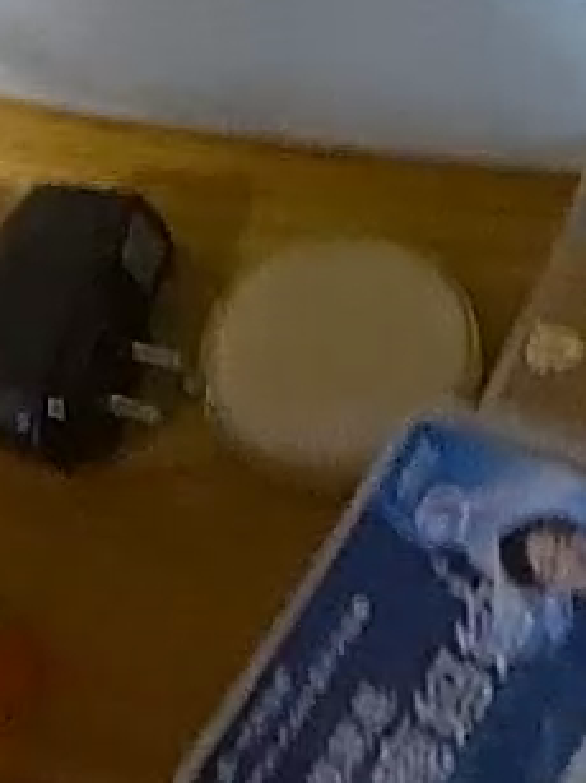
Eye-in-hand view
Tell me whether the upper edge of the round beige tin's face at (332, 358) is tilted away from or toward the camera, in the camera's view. Away
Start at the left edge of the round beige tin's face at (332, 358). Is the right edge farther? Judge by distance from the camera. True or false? False
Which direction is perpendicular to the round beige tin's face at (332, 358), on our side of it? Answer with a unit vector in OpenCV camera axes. [-0.26, -0.35, -0.90]
